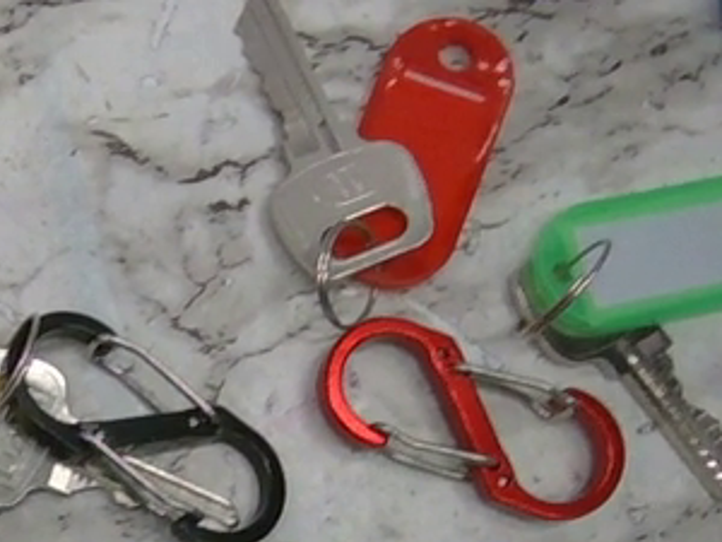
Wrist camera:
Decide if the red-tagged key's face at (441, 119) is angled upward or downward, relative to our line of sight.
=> Upward
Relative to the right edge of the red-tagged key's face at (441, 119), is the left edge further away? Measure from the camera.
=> No
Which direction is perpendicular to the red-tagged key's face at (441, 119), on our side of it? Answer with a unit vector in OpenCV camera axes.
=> (0.33, -0.40, -0.86)
